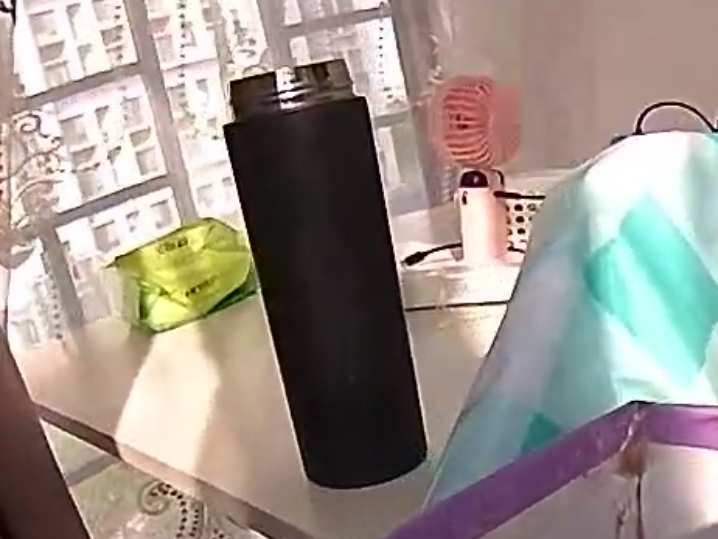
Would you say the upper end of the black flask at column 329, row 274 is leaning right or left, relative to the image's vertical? Left.
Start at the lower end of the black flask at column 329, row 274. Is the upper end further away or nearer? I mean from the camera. Nearer.
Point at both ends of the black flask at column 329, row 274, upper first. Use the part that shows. column 284, row 67 and column 374, row 486
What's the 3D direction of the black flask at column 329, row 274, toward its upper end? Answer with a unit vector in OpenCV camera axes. (-0.19, -0.96, -0.19)
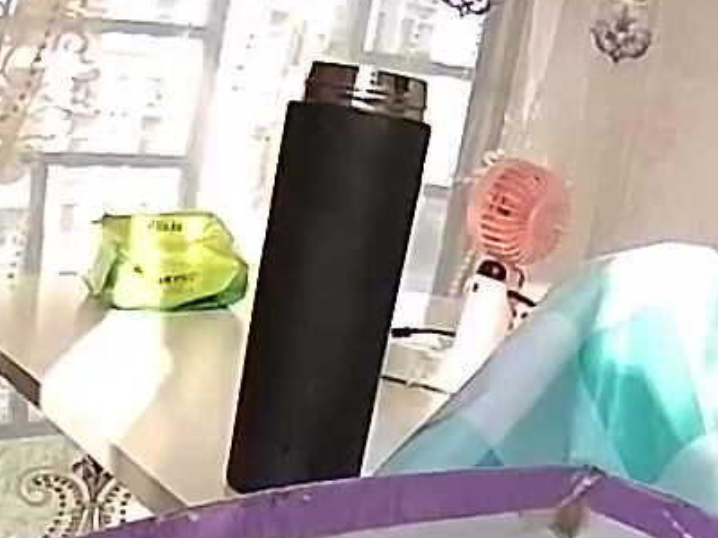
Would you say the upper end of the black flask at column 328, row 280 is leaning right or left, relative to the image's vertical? Right.
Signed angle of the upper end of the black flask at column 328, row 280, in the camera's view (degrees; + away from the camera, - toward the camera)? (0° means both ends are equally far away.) -8
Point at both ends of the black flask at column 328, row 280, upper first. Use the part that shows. column 369, row 67 and column 289, row 498
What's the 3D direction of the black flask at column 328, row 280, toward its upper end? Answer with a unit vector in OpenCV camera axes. (0.19, -0.98, -0.11)
